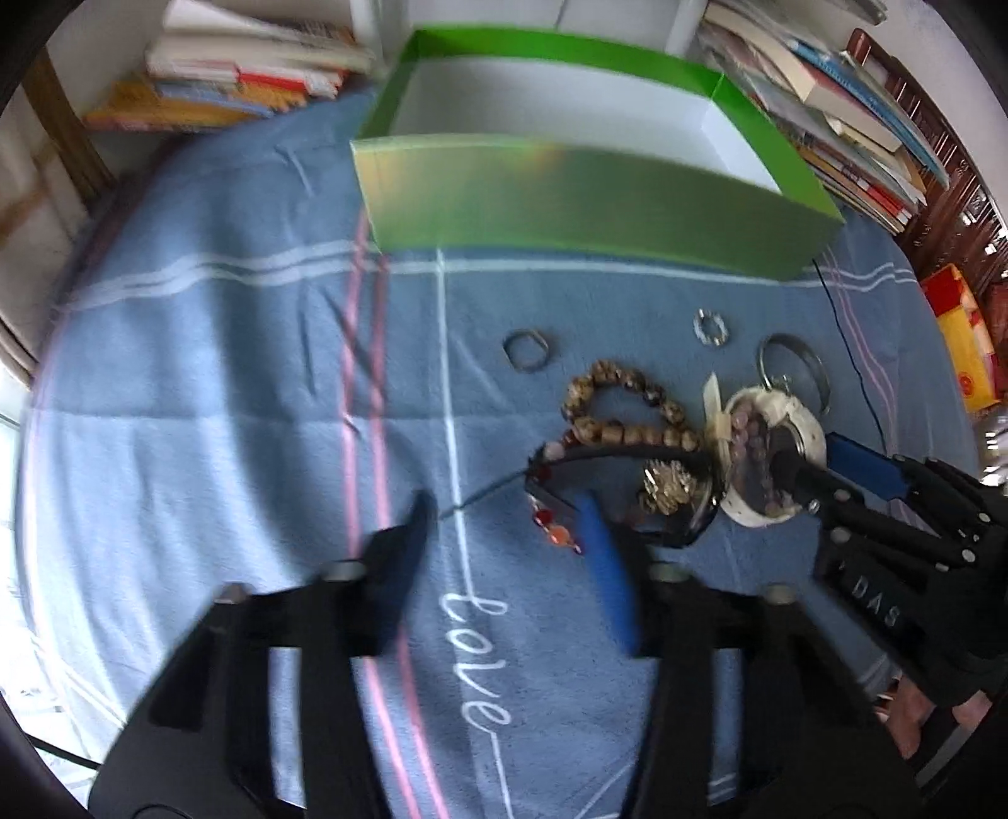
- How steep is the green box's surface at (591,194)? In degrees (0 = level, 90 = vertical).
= 88 degrees
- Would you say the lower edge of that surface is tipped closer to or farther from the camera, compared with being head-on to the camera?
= farther
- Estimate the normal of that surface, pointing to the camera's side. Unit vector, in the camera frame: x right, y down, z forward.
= x=0.03, y=0.96, z=-0.28
